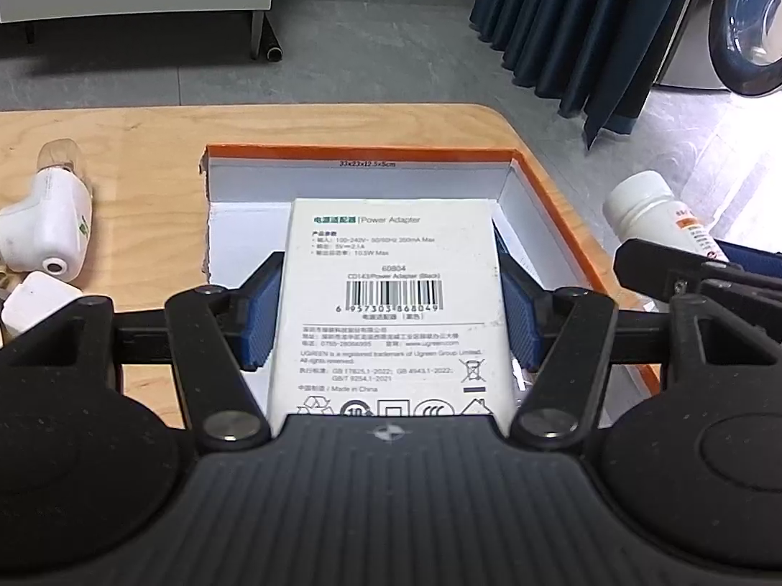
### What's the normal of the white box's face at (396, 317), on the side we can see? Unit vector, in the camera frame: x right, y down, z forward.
x=-0.02, y=-0.56, z=-0.83

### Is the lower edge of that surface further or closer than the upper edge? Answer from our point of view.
closer

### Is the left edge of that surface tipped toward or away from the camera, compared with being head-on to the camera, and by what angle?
away from the camera by 1°

